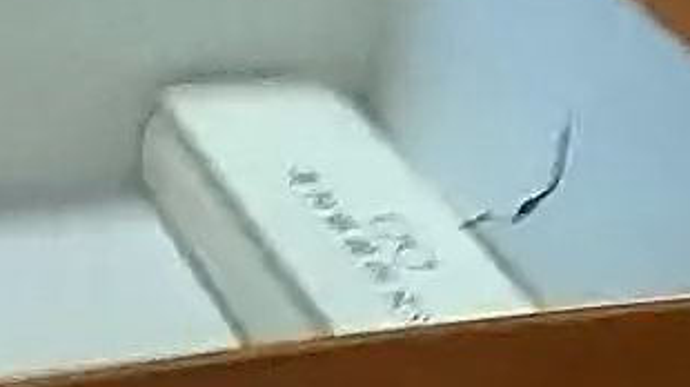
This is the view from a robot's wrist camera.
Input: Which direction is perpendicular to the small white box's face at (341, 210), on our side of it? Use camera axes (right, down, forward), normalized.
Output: x=0.22, y=-0.83, z=-0.51
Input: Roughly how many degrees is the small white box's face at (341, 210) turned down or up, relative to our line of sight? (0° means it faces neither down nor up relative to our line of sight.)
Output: Up by 58 degrees.
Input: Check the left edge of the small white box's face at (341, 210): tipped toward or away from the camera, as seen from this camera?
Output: Toward.
